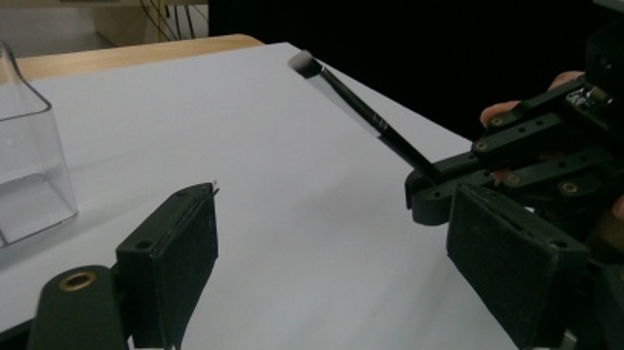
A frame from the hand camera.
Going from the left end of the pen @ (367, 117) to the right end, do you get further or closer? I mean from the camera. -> Further.
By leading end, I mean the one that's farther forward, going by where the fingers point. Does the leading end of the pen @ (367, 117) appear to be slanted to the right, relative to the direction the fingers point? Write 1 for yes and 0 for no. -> 1
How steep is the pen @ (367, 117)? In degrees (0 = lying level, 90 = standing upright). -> 29 degrees.
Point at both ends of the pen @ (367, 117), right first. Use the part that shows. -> (442, 181) and (293, 55)
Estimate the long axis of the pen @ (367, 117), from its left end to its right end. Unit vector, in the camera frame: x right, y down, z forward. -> x=0.70, y=0.42, z=0.59
